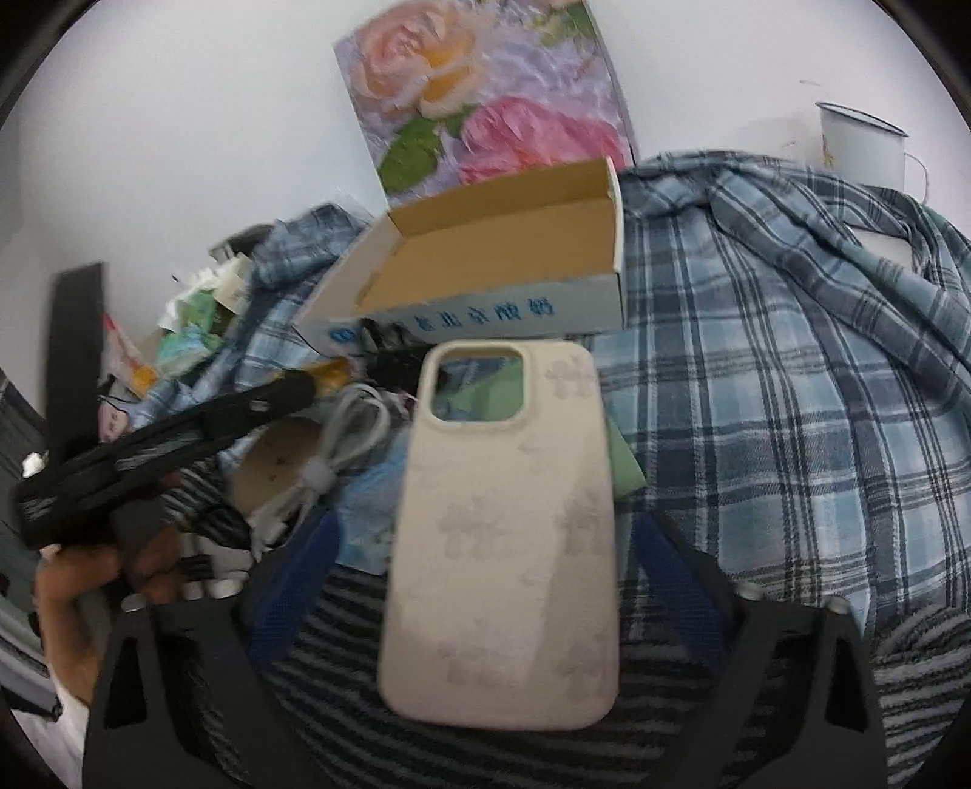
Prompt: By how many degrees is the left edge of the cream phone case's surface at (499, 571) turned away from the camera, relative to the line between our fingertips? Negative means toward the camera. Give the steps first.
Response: Normal (right, down, forward): (-0.12, -0.58, -0.80)
Line between the fingertips: (1.00, 0.00, 0.01)
Result: 7

